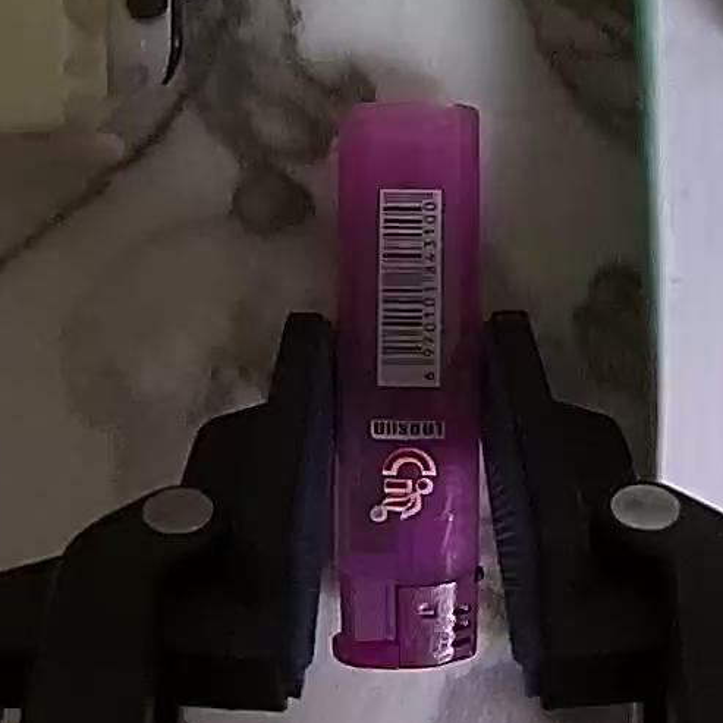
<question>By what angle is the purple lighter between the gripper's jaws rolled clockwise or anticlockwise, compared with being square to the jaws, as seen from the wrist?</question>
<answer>2 degrees anticlockwise.</answer>
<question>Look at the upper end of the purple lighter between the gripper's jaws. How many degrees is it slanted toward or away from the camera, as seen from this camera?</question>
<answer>6 degrees toward.</answer>
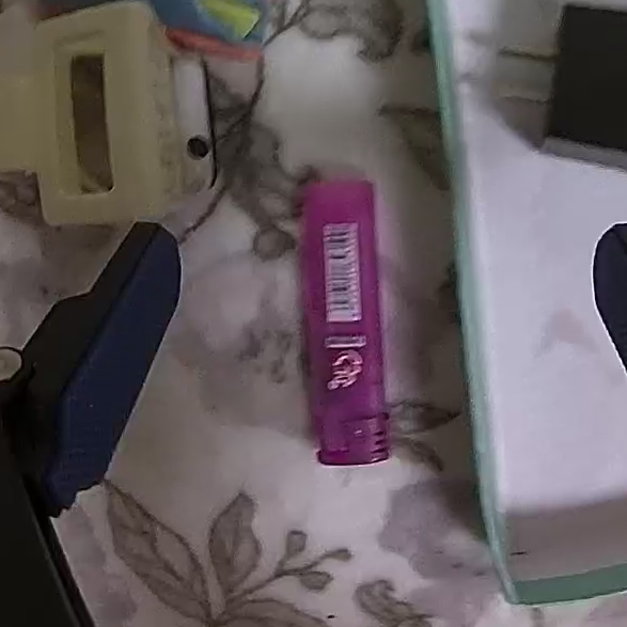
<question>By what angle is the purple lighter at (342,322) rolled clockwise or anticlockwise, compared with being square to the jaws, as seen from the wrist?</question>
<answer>3 degrees anticlockwise.</answer>
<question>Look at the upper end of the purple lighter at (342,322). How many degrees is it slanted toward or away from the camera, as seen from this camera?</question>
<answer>4 degrees toward.</answer>
